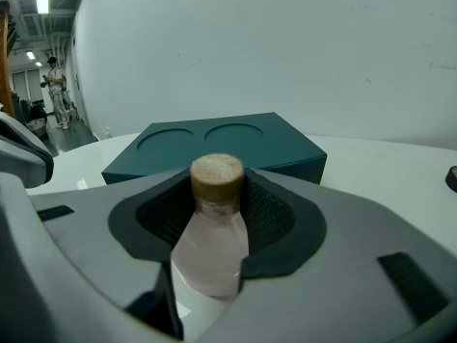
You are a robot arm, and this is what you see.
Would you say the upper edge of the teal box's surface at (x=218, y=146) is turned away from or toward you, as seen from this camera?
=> Away from me
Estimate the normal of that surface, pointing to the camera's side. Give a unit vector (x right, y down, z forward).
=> [-0.05, -0.76, -0.65]
